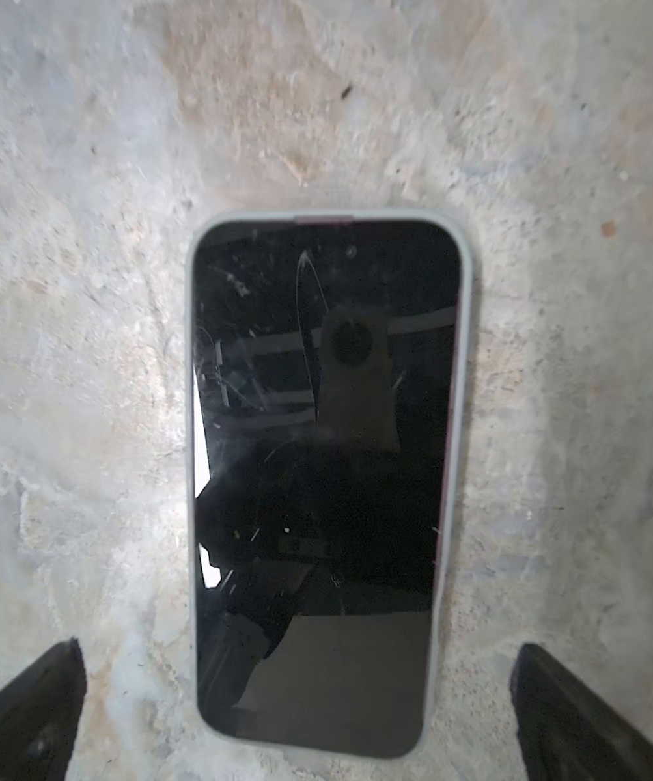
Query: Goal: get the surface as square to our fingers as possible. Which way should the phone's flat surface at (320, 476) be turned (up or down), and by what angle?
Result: turn it 17° down
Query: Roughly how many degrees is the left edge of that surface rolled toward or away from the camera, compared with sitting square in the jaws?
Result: 8° away
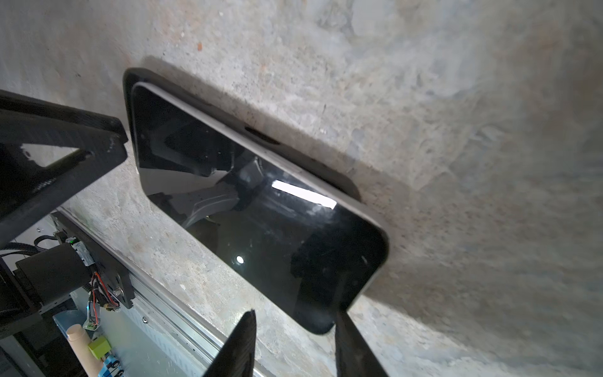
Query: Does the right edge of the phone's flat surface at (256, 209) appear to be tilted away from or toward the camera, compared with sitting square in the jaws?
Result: toward
